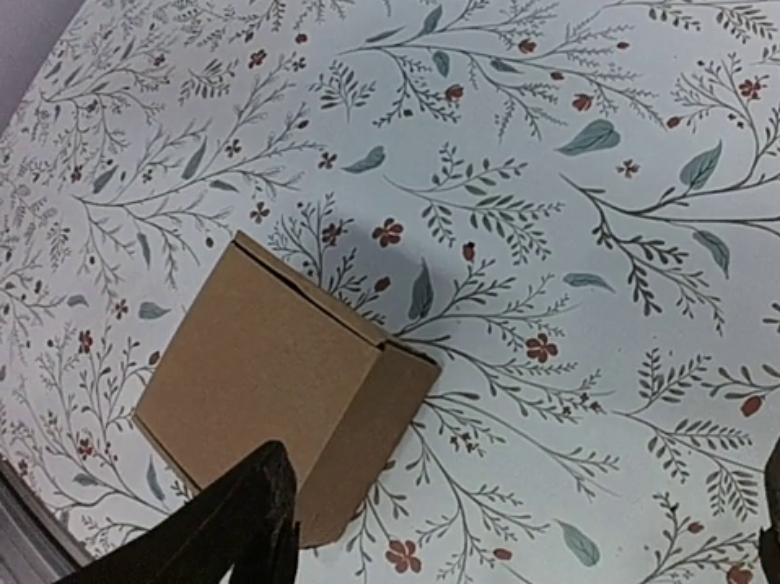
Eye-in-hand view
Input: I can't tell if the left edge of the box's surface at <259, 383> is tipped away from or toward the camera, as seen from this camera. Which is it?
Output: away
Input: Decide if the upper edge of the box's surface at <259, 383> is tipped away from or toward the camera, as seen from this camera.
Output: away
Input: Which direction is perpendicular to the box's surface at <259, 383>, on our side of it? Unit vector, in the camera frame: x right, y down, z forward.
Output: [-0.39, -0.28, -0.88]
